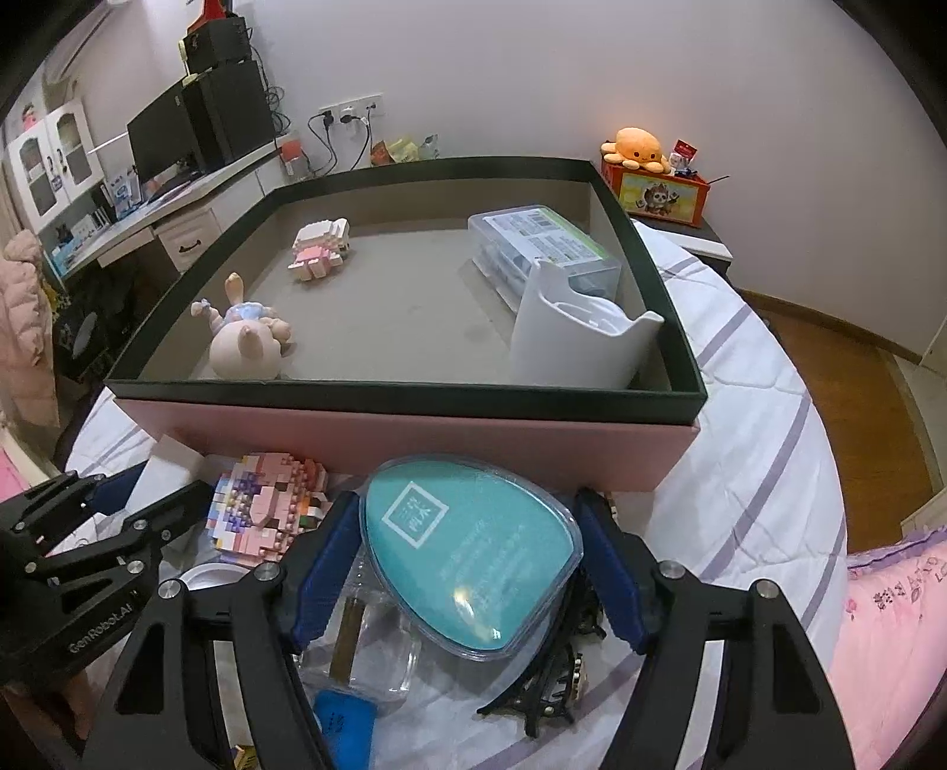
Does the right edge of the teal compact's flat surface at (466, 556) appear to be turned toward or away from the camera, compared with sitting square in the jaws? Toward.
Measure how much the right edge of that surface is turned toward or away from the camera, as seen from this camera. 10° toward.
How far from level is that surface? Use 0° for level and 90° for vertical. 6°.
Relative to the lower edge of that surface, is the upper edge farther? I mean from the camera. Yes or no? Yes.
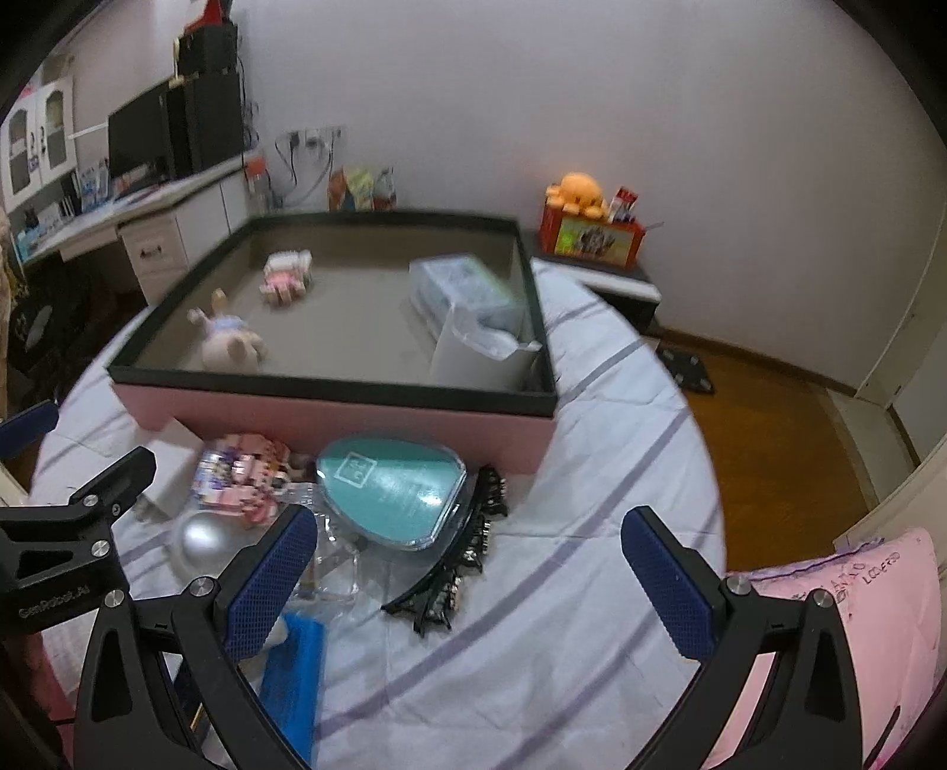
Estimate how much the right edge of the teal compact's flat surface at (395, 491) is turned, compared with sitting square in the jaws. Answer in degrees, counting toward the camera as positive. 0
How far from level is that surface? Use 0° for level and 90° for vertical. 5°.
